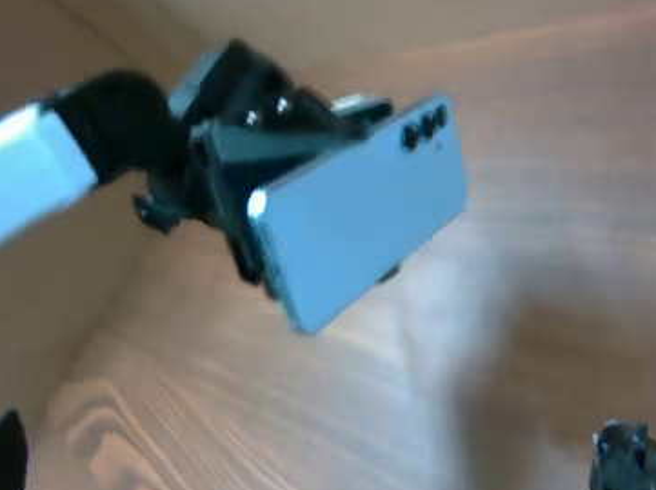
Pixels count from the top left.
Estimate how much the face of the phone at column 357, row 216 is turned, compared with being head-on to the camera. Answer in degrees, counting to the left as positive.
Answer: -47
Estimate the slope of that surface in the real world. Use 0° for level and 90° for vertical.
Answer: 87 degrees
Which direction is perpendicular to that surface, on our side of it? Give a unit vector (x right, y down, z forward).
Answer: [0.69, 0.10, -0.71]
